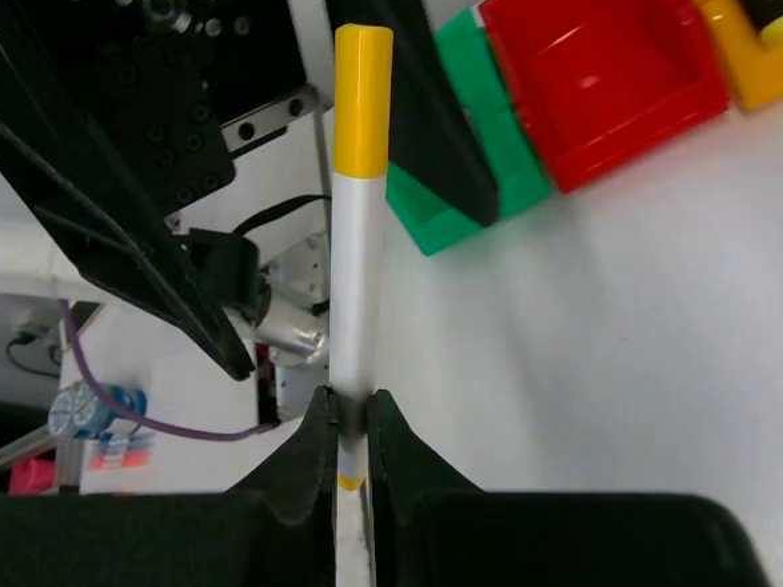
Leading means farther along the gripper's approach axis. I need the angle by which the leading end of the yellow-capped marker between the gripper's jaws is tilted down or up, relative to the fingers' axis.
66° up
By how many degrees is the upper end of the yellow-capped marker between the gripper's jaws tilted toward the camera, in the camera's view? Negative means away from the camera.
22
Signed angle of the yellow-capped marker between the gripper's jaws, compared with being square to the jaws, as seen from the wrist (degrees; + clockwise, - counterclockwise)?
3
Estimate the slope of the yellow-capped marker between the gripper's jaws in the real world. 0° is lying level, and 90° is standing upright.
33°
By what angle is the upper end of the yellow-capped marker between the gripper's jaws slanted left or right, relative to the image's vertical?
2° right
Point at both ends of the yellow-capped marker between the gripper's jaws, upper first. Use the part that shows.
(x=365, y=26) and (x=349, y=489)
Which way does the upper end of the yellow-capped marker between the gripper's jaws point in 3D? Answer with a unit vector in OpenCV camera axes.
(0.06, -0.93, -0.37)
